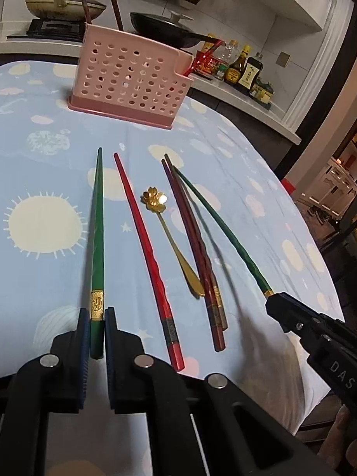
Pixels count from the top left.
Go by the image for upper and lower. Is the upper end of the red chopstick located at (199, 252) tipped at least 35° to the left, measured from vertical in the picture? No.
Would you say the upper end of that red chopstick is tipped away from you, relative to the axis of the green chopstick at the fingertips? No.
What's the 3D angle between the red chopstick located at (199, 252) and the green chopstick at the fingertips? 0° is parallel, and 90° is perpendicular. 10°.
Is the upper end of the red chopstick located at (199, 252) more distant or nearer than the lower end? More distant.
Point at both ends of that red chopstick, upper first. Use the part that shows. (165, 157) and (222, 350)
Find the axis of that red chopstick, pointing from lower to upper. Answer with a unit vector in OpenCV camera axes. [-0.22, -0.79, 0.57]
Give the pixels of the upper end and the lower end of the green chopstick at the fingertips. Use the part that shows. (98, 147) and (97, 358)
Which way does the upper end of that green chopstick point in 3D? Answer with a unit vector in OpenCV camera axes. [-0.23, -0.67, 0.70]
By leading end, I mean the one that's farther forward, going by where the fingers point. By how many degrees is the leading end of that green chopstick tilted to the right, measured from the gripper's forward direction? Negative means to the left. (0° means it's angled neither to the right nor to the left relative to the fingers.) 1
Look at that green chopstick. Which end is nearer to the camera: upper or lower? Lower.
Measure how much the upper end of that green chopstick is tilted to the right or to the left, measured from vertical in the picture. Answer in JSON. {"direction": "none", "degrees": 0}
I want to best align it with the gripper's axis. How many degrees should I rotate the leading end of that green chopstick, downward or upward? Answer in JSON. {"turn": "down", "degrees": 30}
